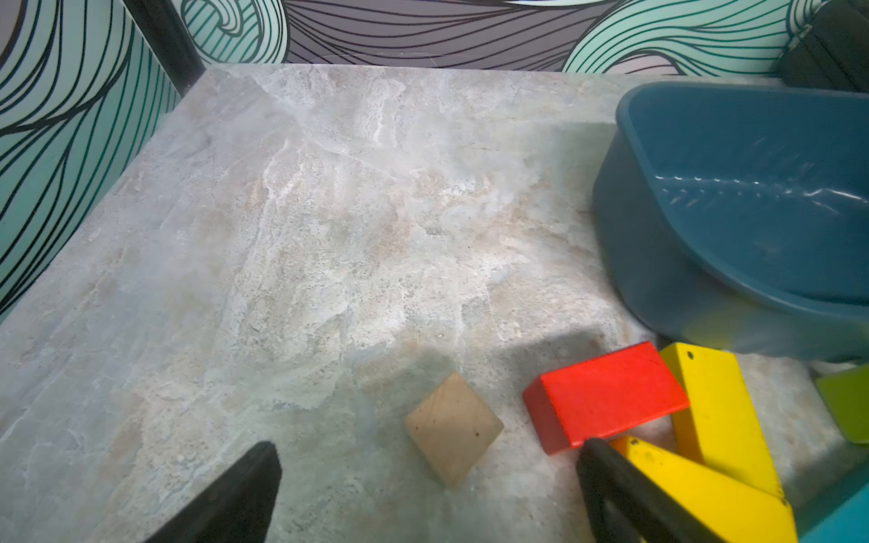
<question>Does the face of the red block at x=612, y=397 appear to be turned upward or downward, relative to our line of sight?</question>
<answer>up</answer>
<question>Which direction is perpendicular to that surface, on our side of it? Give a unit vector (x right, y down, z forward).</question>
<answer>x=0.04, y=-0.55, z=-0.84</answer>
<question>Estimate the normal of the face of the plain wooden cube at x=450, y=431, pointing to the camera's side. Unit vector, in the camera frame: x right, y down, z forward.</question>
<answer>x=0.03, y=-0.54, z=-0.84</answer>
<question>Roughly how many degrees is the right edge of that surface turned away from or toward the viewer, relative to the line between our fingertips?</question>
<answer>1 degree away</answer>
